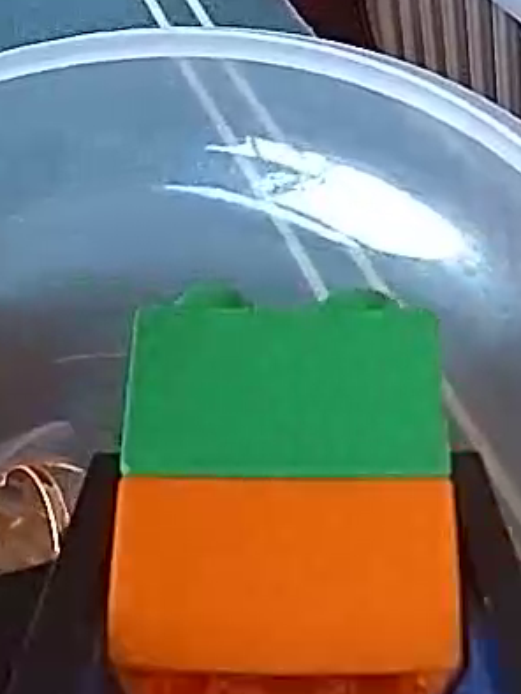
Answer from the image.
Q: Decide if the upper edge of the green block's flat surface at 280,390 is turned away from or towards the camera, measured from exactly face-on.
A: Away from the camera.
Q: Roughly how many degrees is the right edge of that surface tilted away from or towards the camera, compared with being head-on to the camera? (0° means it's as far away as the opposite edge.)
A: 1 degree towards the camera.
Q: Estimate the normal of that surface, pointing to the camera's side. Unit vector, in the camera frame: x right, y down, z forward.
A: x=-0.02, y=-0.49, z=-0.87
